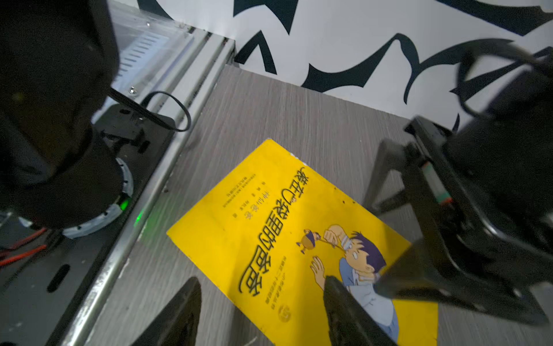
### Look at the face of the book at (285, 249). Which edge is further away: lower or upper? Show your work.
Normal (right, down, forward): (0.24, -0.55, -0.80)
Result: upper

